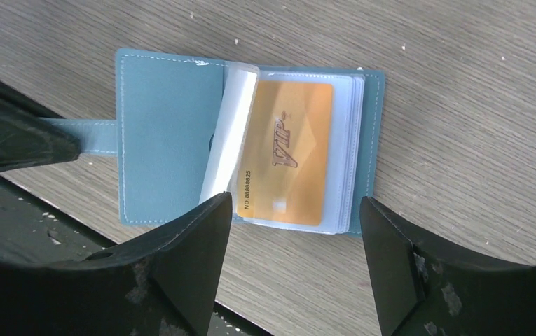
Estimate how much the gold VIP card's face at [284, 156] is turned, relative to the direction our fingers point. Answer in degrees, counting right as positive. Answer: -8
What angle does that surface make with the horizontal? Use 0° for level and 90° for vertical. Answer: 2°
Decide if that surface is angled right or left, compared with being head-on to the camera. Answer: left
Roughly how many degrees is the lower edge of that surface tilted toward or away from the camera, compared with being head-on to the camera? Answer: away from the camera by 6°
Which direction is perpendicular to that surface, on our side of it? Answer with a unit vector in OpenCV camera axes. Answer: (-0.21, 0.14, -0.97)
